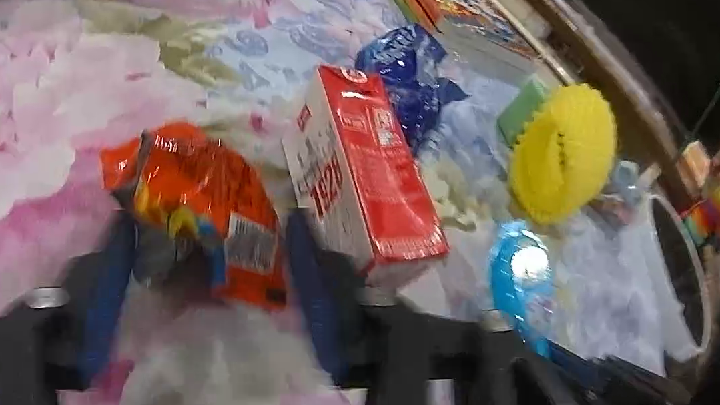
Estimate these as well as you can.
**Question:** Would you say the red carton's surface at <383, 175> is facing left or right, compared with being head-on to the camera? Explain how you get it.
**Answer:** Normal (right, down, forward): [0.47, -0.50, -0.72]
Result: Right

